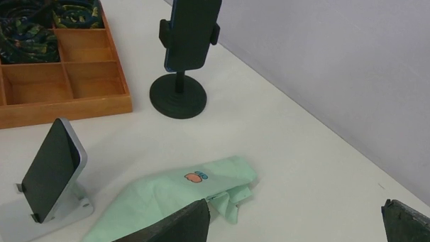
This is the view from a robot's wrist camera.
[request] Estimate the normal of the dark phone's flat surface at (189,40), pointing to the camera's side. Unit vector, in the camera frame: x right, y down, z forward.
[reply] x=0.46, y=0.77, z=-0.45
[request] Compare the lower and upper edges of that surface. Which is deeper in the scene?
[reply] the lower edge
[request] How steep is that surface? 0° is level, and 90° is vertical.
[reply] 87°
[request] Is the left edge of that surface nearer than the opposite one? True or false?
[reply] true
